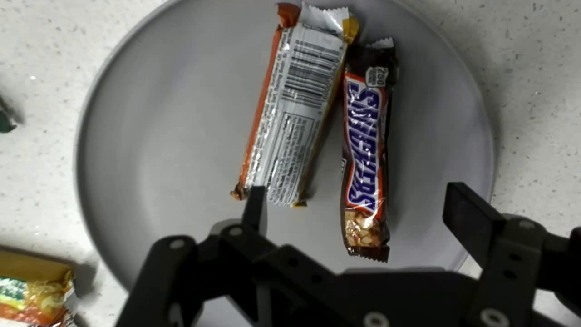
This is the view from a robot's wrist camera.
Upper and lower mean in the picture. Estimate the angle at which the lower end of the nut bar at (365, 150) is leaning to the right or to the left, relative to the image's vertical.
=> To the left by 1°.
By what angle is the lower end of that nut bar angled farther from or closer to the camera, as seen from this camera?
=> Farther from the camera by 19°.
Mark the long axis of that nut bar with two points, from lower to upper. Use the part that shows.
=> (363, 259) and (367, 39)
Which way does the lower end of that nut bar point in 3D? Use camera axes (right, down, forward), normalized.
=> x=0.05, y=0.94, z=0.32
